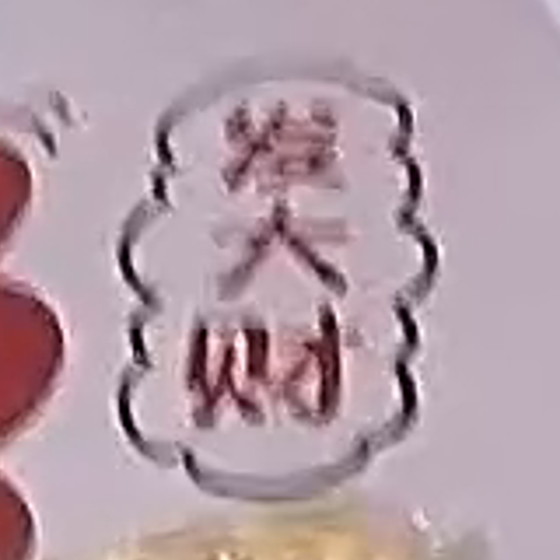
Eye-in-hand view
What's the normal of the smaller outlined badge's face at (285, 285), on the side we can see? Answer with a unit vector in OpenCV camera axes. x=-0.06, y=-0.84, z=-0.53
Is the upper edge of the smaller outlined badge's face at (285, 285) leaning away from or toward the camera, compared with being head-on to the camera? Away.
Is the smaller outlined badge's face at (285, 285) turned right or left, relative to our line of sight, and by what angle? Left by 6°.
